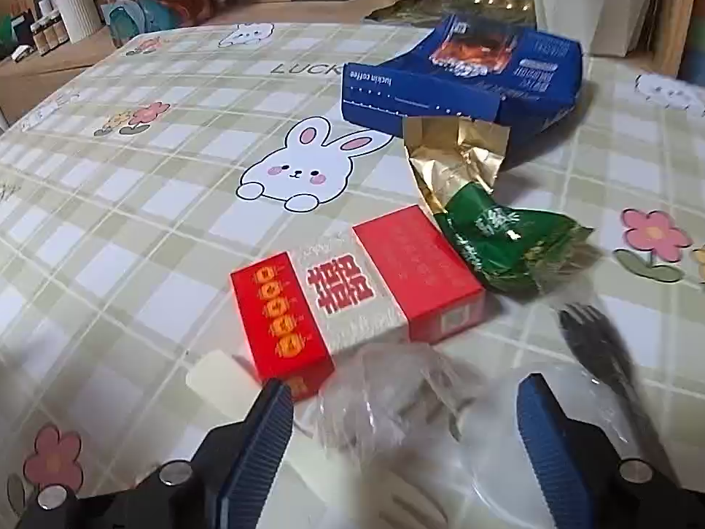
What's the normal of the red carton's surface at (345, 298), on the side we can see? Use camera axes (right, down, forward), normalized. (-0.13, -0.67, -0.73)
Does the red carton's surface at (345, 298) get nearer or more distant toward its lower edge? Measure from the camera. Nearer
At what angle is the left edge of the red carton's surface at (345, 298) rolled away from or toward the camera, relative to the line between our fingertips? Away by 2°
